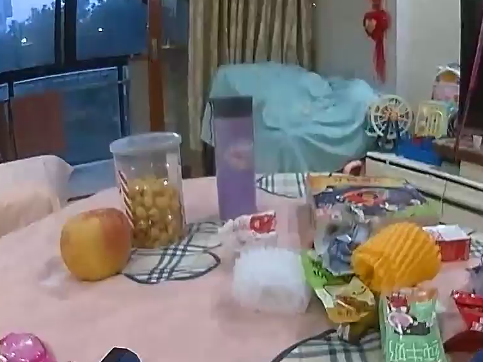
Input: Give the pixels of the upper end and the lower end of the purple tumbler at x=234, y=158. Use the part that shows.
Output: x=232, y=96 and x=237, y=220
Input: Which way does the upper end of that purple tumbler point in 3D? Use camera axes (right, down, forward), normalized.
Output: x=-0.05, y=-0.97, z=-0.22
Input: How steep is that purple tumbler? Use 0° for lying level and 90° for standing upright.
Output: 89 deg
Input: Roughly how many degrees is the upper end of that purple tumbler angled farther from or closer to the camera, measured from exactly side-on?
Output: 10 deg closer to the camera
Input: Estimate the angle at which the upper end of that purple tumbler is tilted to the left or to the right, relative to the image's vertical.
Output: 3 deg to the left
